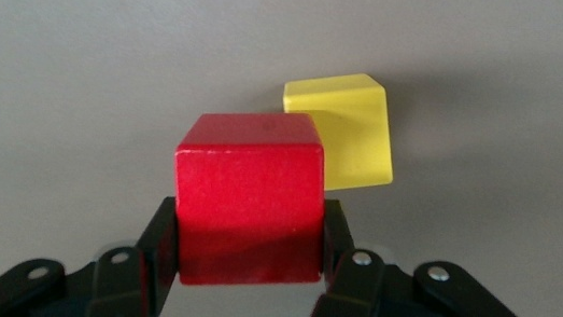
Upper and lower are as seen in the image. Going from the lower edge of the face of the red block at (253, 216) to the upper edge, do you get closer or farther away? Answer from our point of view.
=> closer
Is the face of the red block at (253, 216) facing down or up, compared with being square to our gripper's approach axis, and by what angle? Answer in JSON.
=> {"direction": "down", "degrees": 1}
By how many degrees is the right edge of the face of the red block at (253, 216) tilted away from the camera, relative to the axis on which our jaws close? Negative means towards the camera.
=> 0
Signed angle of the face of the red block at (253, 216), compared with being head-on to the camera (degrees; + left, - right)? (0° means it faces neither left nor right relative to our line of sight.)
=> 4
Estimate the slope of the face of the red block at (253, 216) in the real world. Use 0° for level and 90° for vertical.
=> 3°
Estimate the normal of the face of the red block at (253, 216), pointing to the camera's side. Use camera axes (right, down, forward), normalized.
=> [0.01, 0.32, -0.95]
